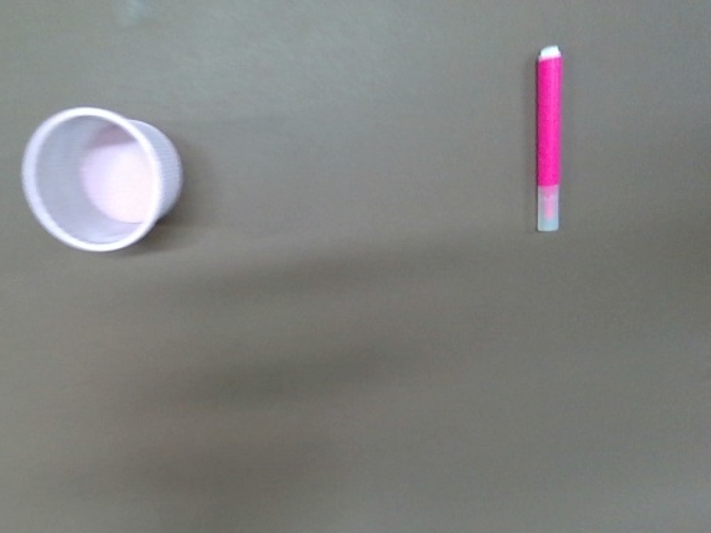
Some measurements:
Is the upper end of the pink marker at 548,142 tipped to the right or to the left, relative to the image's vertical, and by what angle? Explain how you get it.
Ends: upper 549,46; lower 547,231
Result: right by 1 deg
